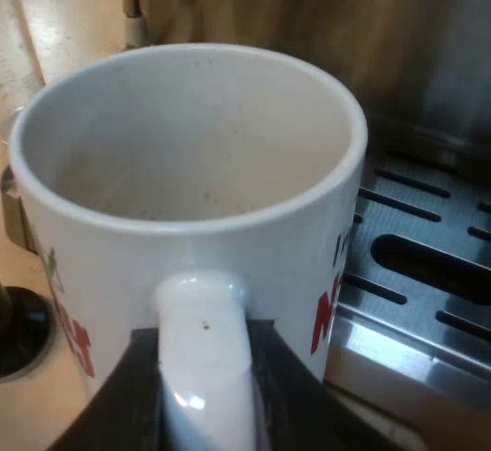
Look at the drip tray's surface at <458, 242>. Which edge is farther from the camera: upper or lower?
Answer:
Upper
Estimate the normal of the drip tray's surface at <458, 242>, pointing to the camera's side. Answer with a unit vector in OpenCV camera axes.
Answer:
[-0.01, -0.61, -0.79]
